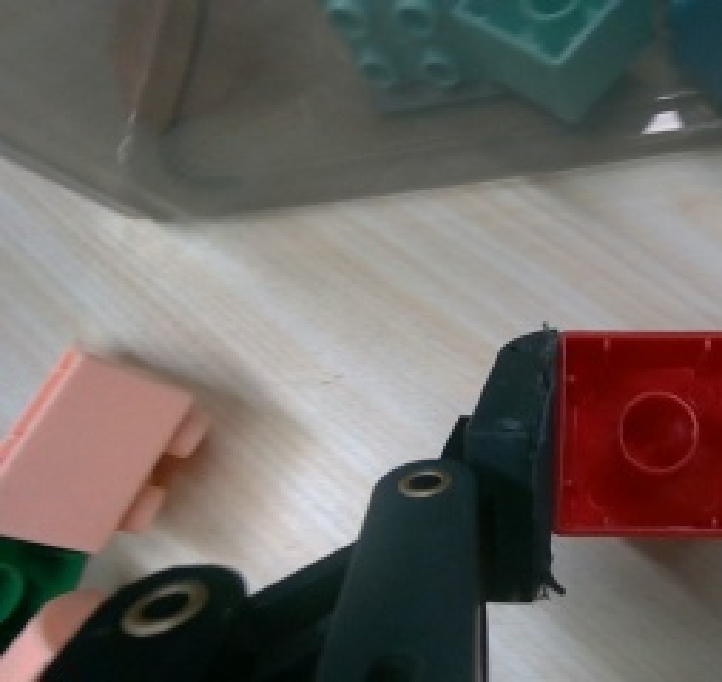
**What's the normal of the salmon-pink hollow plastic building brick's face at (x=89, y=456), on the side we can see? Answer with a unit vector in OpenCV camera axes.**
x=0.34, y=0.06, z=-0.94

